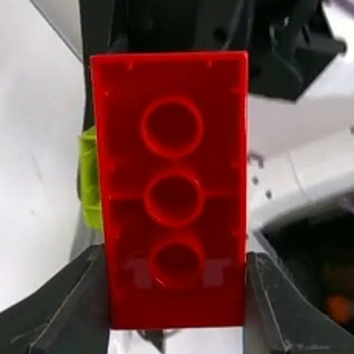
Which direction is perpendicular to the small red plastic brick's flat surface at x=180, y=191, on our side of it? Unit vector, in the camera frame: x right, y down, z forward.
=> x=0.06, y=0.34, z=-0.94
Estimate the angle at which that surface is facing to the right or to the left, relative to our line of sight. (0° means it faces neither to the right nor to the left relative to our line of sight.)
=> To the right by 4 deg
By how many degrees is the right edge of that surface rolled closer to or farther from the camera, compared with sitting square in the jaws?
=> Farther from the camera by 5 deg
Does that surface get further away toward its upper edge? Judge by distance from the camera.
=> No
